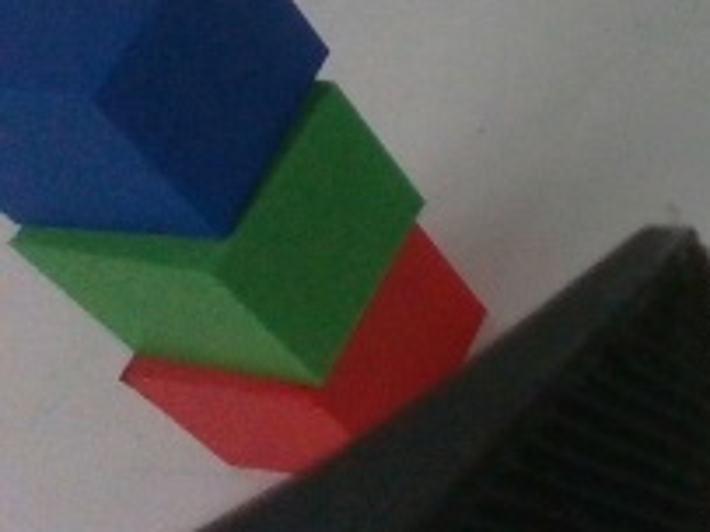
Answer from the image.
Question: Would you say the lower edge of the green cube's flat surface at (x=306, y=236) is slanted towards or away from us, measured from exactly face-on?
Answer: away from us

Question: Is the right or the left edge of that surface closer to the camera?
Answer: the left edge

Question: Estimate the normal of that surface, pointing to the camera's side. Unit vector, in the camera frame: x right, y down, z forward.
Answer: [0.79, 0.20, -0.58]

